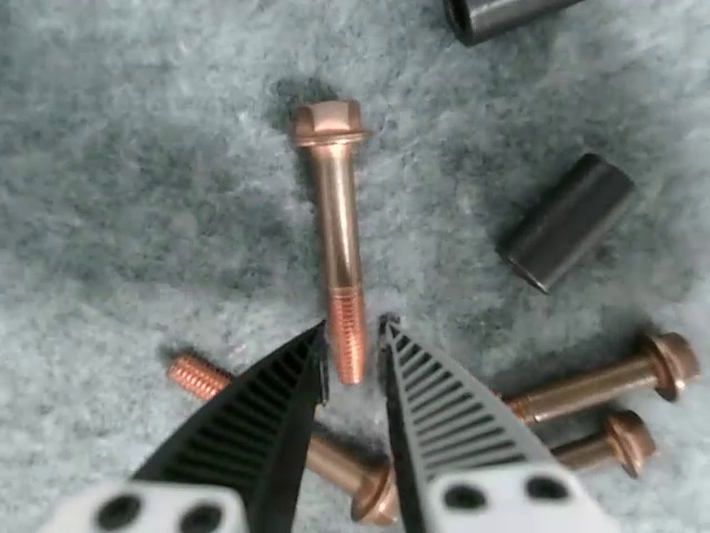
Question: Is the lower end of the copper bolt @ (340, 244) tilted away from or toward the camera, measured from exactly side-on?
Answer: away

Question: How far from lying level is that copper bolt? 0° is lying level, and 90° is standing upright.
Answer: 4°

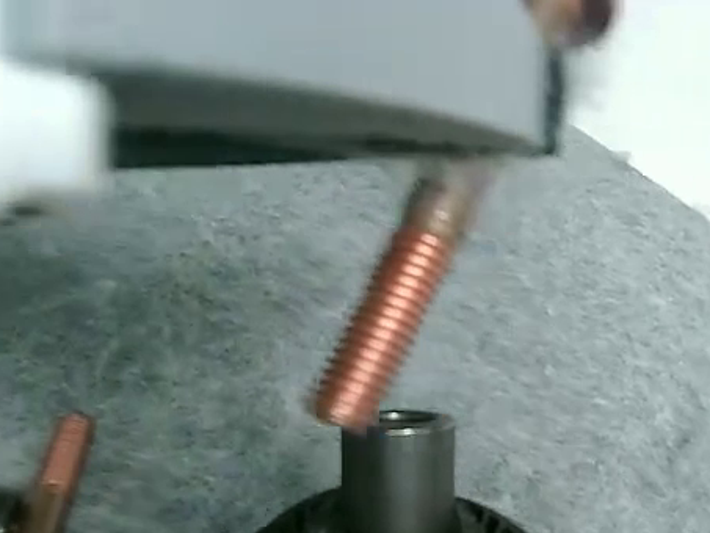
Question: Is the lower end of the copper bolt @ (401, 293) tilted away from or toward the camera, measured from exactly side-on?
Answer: toward

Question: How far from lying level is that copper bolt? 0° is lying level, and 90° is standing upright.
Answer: 41°

